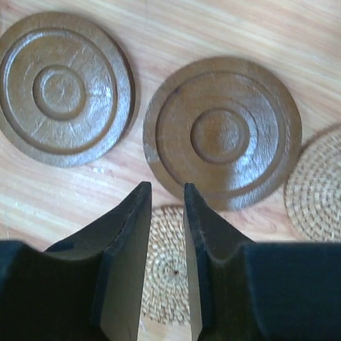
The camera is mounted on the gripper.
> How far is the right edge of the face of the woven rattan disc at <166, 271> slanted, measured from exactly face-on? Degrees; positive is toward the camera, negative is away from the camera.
11
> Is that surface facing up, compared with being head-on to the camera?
no
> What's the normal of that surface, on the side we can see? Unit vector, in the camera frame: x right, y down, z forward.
x=-0.14, y=0.30, z=-0.94
